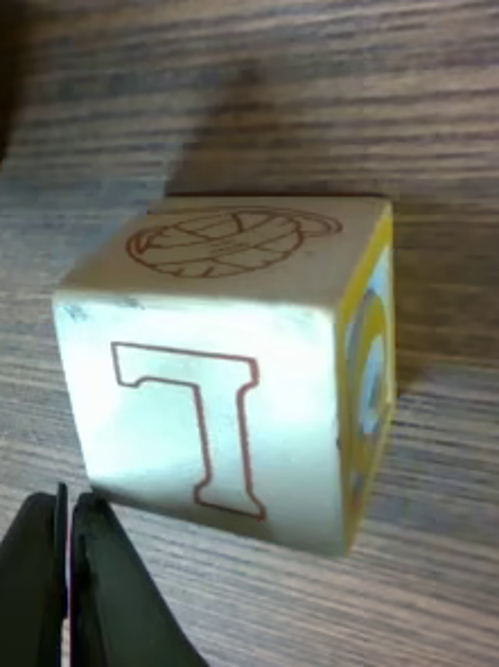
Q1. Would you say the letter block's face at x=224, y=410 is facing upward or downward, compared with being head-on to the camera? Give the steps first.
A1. Normal (right, down, forward): (-0.29, 0.47, -0.83)
Result: down

